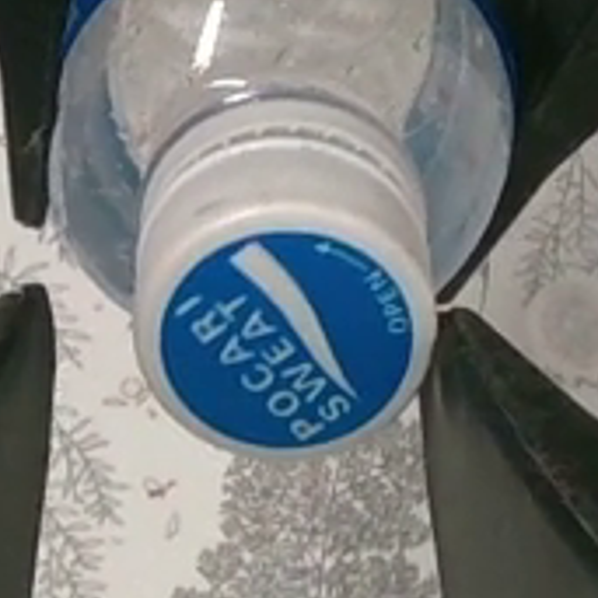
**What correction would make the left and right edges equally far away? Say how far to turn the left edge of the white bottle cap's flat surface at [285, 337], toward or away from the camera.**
Turn it away from the camera by 3 degrees

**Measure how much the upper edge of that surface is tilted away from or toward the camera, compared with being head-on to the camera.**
Toward by 31 degrees

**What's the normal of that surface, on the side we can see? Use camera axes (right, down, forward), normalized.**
(0.05, 0.48, -0.87)

